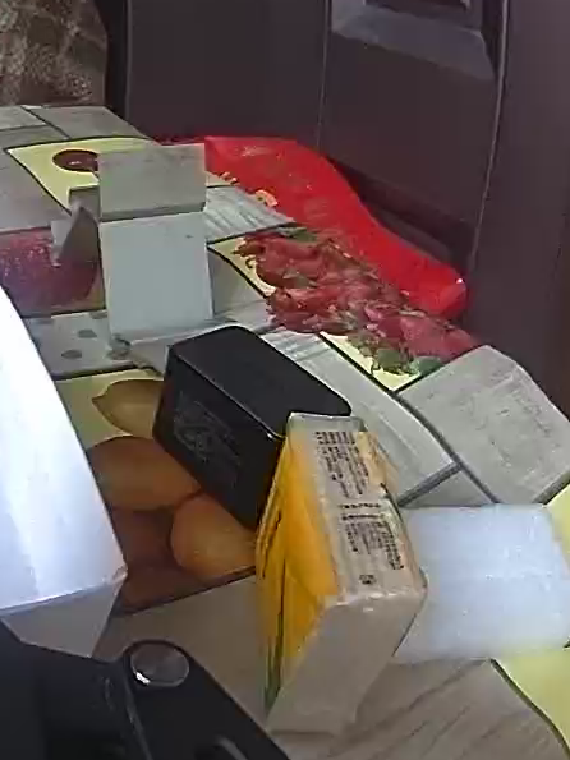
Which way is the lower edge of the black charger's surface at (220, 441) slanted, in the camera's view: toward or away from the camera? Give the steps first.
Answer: Normal (right, down, forward): (-0.65, 0.21, -0.73)
Result: away from the camera
